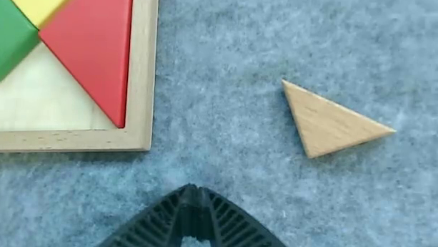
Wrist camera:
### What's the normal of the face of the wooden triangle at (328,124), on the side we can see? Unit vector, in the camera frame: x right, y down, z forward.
[-0.22, -0.16, -0.96]

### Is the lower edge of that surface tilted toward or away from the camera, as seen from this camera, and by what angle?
9 degrees toward.

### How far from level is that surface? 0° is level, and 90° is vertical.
4 degrees.

